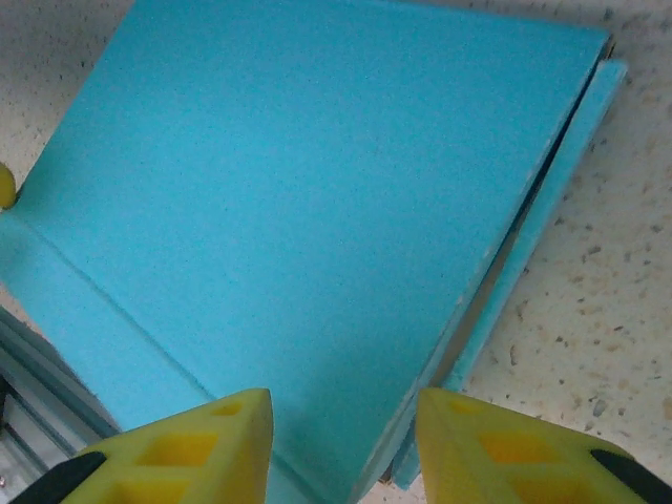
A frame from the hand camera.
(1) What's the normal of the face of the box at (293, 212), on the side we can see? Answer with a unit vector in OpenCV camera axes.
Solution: x=-0.40, y=-0.25, z=-0.88
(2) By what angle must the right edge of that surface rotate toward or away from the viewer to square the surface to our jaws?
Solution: Turn it away from the viewer by 23°
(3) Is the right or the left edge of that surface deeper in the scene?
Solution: Left
